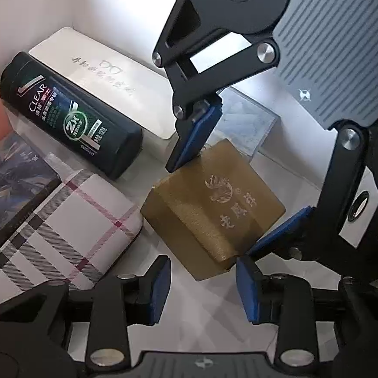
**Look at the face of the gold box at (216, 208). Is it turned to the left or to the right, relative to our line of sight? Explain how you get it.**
Normal (right, down, forward): x=0.29, y=-0.30, z=-0.91
Result: Right

